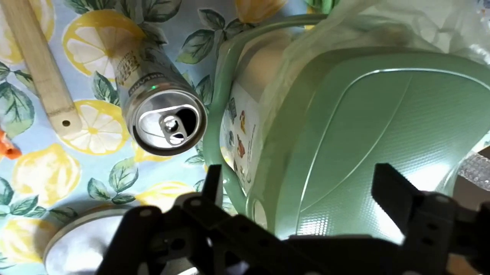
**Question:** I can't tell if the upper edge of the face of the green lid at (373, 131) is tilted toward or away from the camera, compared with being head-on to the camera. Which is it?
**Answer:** toward the camera

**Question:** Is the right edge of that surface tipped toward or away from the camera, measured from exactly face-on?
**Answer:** away from the camera

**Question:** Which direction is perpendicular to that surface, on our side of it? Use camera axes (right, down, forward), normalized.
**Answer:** [0.26, 0.43, -0.87]

